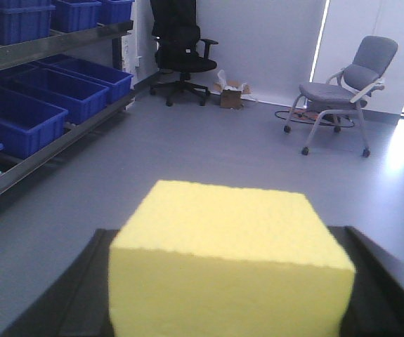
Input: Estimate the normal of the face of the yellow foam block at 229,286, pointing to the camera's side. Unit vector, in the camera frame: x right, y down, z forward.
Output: x=-0.02, y=0.31, z=-0.95
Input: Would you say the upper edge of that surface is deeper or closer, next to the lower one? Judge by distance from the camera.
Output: Closer.
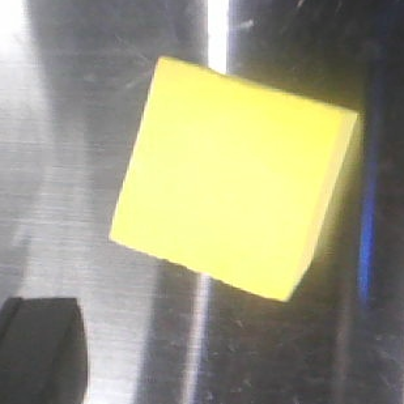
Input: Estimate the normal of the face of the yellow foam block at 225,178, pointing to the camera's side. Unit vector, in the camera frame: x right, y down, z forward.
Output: x=-0.26, y=0.10, z=-0.96
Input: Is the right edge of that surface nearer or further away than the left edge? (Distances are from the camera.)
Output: Nearer.
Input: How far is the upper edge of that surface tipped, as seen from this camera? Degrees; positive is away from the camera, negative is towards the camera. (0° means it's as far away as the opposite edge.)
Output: -4
